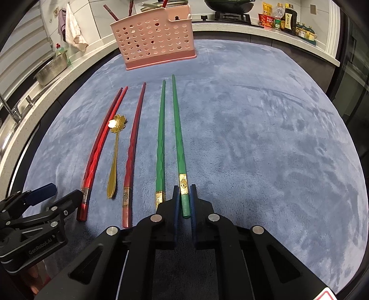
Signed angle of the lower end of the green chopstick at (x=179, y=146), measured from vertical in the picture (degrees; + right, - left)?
6

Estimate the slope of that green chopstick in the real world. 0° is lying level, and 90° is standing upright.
1 degree

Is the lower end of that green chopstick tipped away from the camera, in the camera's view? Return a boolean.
False

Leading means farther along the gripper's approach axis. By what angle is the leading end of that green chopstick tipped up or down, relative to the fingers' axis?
42 degrees up

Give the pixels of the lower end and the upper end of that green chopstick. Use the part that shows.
(x=187, y=218) and (x=173, y=74)

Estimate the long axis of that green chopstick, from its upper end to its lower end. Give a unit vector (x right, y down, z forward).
(0.10, 0.81, -0.58)

